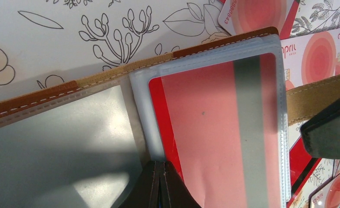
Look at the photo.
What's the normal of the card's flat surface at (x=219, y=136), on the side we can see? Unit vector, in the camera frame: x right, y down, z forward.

(0.05, 0.32, -0.95)

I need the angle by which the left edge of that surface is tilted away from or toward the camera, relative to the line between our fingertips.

0°

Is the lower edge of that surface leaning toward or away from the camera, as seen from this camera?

away

